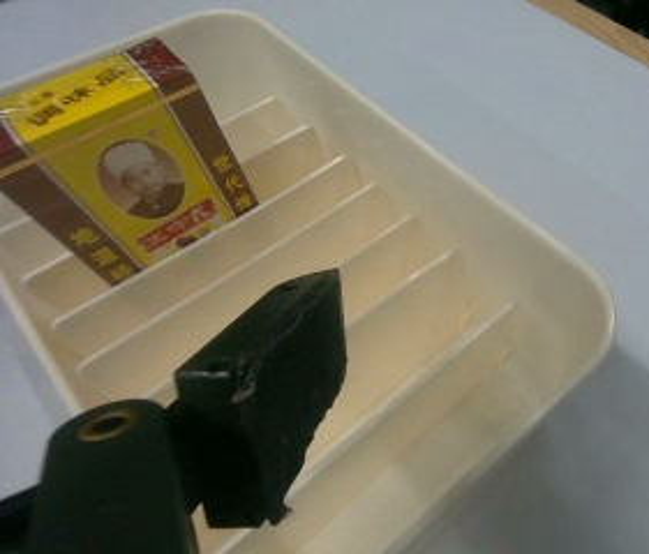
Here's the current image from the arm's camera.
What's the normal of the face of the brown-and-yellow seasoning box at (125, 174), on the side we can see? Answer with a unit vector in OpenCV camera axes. (0.57, 0.70, -0.43)
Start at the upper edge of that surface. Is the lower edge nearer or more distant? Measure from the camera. more distant
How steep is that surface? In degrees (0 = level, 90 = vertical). 81°
